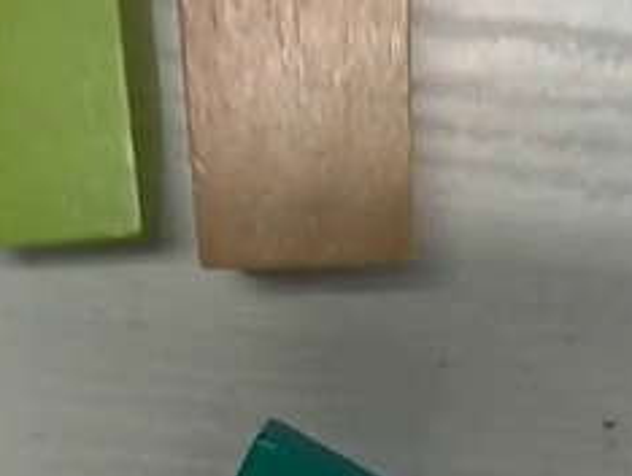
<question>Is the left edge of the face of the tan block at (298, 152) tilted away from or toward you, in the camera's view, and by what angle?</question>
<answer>8 degrees away</answer>
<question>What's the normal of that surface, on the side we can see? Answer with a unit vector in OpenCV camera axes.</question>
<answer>[-0.12, 0.05, -0.99]</answer>
